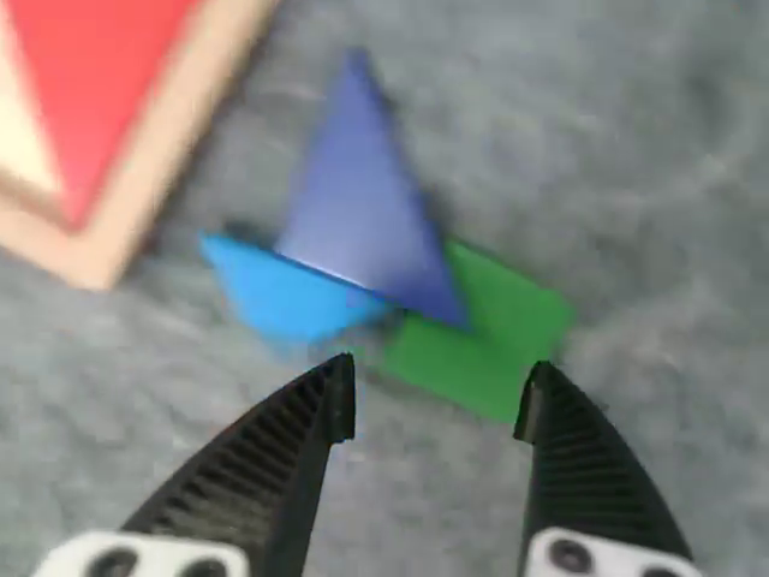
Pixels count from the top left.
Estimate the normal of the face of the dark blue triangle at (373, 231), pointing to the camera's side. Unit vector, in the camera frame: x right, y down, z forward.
(0.00, 0.27, -0.96)
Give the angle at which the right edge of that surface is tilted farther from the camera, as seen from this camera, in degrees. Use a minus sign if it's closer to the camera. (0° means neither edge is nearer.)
-1
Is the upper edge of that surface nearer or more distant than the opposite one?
nearer
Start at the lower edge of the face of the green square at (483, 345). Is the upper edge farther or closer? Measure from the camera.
closer
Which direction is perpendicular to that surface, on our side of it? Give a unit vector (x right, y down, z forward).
(0.00, 0.27, -0.96)
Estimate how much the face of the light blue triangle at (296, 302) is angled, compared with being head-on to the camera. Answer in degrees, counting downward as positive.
17
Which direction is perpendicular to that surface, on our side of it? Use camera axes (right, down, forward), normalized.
(0.02, 0.26, -0.96)
